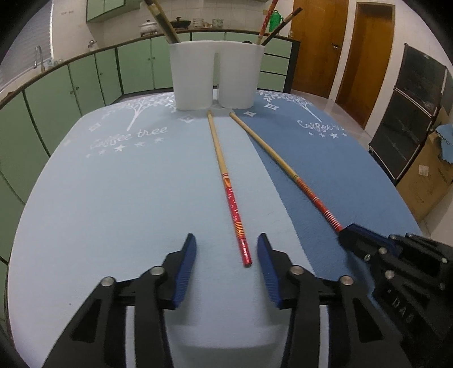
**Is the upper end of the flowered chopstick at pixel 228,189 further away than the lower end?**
Yep.

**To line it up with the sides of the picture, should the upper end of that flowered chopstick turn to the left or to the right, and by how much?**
Turn it to the right by 15°.

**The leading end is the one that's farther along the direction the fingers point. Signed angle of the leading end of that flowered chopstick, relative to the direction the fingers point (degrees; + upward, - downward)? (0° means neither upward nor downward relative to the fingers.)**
36

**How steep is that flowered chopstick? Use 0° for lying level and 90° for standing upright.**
0°.

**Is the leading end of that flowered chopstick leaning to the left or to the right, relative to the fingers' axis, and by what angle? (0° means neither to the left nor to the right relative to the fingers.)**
To the left by 13°.

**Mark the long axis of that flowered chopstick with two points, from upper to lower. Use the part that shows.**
207,111 and 248,267

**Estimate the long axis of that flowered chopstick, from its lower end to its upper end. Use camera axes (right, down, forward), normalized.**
x=-0.19, y=-0.74, z=0.65

